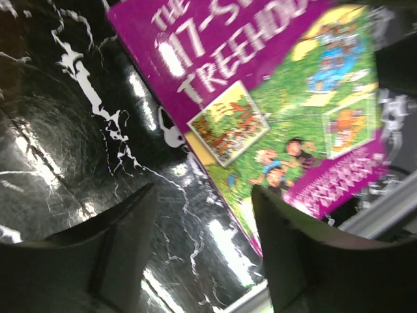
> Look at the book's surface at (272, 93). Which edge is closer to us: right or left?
Left.
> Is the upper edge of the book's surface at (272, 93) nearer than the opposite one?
Yep.
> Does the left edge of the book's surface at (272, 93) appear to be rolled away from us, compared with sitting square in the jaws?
Nope.
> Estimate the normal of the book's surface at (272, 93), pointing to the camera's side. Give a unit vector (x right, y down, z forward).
x=0.26, y=0.37, z=-0.89
